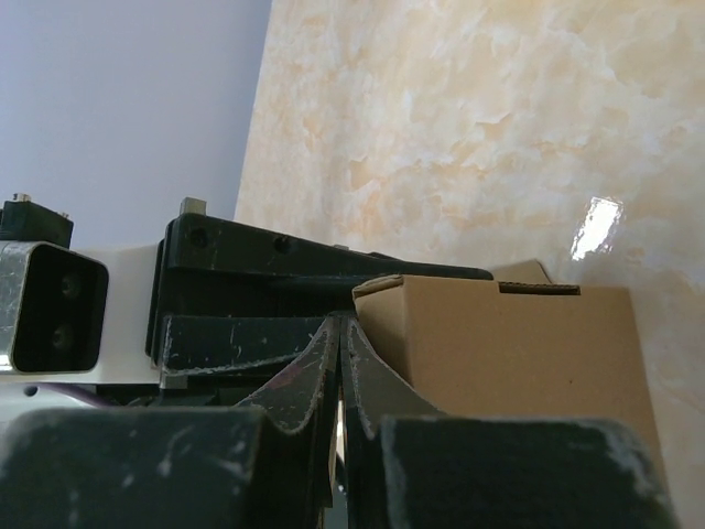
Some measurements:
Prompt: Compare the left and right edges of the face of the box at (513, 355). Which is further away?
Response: the right edge

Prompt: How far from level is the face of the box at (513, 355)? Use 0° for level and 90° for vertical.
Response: 87 degrees

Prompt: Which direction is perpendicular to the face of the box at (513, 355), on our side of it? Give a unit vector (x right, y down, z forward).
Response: [0.50, -0.22, -0.84]

